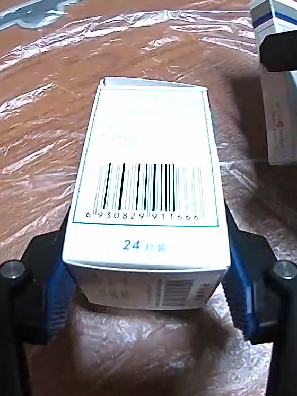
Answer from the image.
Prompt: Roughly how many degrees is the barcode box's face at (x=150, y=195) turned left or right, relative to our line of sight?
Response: Right by 3°.

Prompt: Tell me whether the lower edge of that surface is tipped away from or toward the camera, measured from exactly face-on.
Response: Toward the camera.

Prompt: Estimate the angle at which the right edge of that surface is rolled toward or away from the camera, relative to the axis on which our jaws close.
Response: Away from the camera by 1°.

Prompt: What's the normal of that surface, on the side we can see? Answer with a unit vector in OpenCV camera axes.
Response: x=0.04, y=-0.48, z=-0.88

